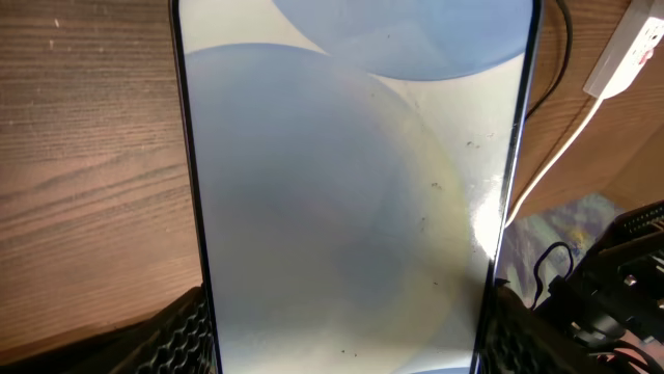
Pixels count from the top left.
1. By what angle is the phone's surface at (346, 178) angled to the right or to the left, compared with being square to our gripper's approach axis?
to the right by 2 degrees
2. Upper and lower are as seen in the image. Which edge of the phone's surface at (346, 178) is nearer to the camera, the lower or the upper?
the upper edge
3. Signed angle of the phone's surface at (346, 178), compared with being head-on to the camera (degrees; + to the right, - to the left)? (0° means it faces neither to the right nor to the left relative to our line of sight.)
4
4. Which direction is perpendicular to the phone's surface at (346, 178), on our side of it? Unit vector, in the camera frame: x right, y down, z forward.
[0.02, 0.30, -0.95]
